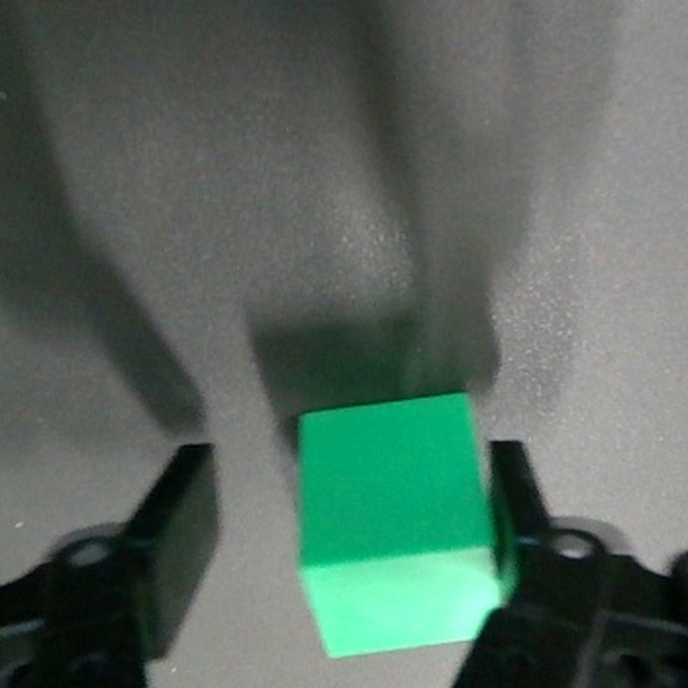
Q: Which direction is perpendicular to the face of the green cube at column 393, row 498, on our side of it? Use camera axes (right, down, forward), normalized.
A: [-0.12, -0.63, -0.77]
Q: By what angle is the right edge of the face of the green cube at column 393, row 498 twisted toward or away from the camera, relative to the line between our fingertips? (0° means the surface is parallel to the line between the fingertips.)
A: Toward by 3°
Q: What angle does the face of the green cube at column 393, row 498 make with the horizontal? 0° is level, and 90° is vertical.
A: 85°
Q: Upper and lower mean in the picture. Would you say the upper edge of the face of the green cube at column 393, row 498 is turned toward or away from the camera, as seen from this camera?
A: Away
